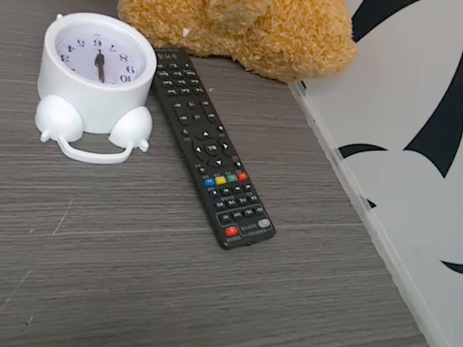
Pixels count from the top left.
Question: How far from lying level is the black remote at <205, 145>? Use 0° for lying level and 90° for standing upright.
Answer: 5°

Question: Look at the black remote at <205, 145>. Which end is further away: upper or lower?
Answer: the upper end

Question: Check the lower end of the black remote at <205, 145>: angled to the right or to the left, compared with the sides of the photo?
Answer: to the right

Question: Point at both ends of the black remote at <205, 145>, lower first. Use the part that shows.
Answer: <252, 246> and <159, 46>

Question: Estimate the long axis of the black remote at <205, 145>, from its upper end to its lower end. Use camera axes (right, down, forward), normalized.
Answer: [0.41, 0.81, -0.42]

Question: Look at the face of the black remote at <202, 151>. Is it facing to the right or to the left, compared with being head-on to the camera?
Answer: to the right

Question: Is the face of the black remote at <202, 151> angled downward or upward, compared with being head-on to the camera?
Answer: upward

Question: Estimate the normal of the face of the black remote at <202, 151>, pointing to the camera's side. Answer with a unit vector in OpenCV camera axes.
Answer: [0.44, -0.57, -0.69]

